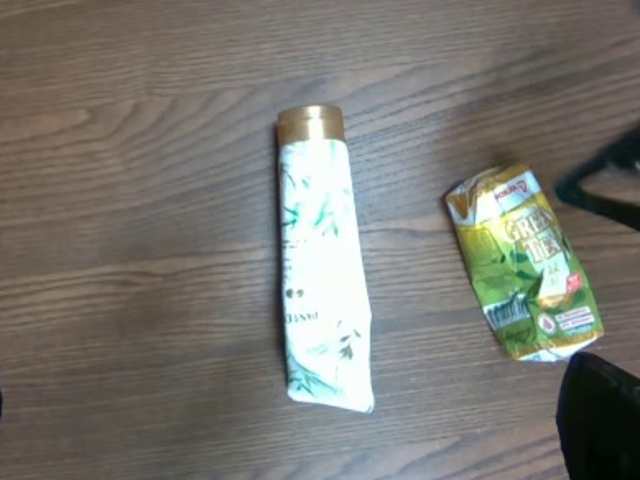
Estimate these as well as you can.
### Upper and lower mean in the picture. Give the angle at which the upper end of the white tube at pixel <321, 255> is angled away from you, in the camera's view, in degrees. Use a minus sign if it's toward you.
2

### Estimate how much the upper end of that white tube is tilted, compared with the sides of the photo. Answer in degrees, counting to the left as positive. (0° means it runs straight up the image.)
5

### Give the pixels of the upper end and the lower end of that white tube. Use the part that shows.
<307, 107> and <335, 413>

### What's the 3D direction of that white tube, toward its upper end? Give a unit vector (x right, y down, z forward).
x=-0.09, y=-0.99, z=0.06

